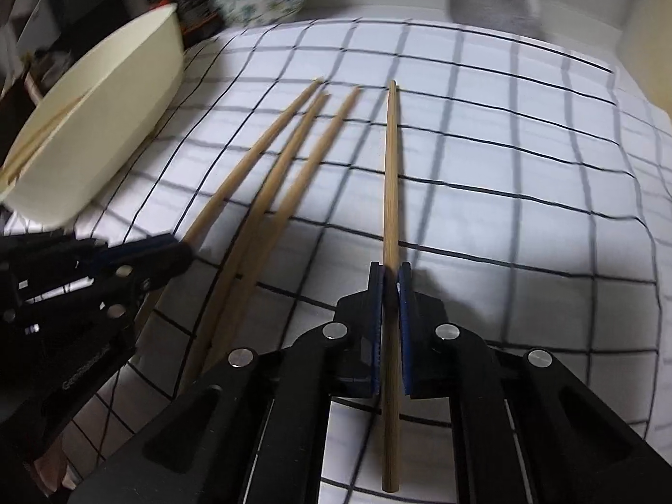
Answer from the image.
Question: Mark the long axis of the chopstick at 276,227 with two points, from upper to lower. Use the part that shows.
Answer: 360,89 and 209,372

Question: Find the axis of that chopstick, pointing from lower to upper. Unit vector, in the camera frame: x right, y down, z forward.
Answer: x=0.38, y=-0.87, z=0.31

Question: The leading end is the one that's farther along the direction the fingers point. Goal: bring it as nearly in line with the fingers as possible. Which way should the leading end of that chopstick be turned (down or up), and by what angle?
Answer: Turn it down by 43 degrees.

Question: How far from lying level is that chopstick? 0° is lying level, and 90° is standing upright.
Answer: 0 degrees.

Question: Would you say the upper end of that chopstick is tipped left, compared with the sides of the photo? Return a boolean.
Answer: False

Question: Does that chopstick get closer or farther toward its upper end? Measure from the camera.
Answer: Farther.

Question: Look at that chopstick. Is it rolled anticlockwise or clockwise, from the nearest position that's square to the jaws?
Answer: Clockwise.

